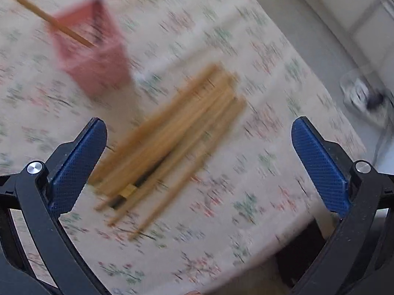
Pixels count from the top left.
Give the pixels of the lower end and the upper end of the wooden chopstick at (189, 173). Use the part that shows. (130, 241) and (243, 98)
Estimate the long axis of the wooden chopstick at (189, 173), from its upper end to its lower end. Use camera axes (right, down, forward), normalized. (-0.59, 0.79, -0.18)
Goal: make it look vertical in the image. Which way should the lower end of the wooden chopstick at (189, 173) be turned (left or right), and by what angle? Turn it 38° right
